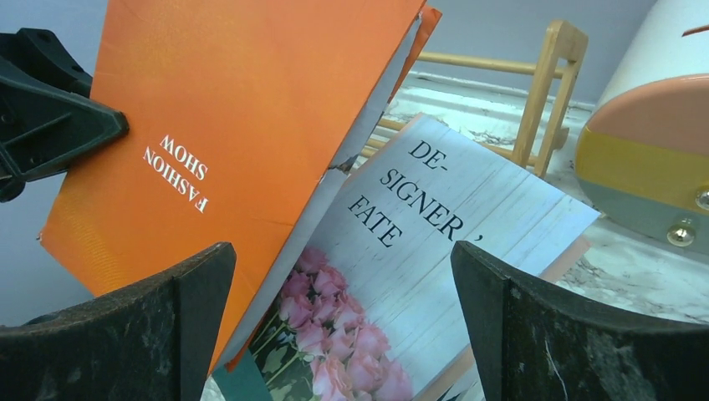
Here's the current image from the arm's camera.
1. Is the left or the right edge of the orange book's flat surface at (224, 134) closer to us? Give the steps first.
Normal (right, down, forward): [-0.39, 0.11, -0.91]
Result: right
